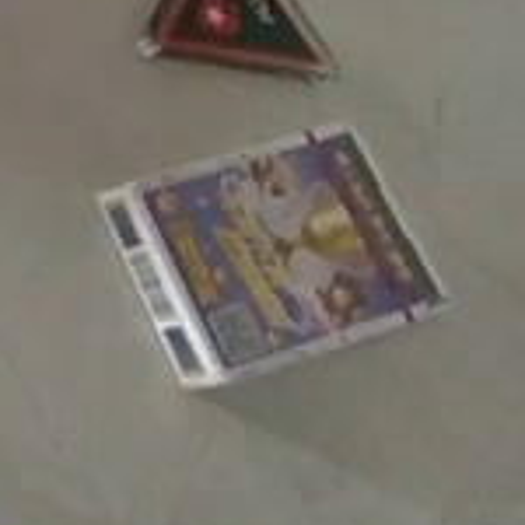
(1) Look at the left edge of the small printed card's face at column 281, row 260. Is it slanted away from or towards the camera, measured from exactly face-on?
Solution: towards the camera
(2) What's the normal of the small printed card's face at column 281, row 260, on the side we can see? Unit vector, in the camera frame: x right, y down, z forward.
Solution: x=0.61, y=-0.19, z=-0.77
